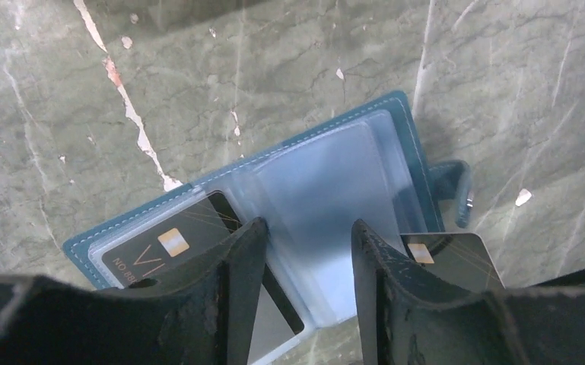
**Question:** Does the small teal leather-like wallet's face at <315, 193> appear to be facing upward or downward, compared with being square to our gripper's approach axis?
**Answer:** up

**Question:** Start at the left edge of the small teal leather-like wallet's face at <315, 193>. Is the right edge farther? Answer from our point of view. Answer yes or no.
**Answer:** yes

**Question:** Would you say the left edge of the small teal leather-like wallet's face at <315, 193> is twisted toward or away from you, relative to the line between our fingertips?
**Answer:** toward

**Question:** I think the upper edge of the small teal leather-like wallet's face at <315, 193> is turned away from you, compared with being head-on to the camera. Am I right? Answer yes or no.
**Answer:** no

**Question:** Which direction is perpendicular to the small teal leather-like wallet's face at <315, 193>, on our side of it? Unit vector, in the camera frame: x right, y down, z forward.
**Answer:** [0.09, 0.25, -0.96]

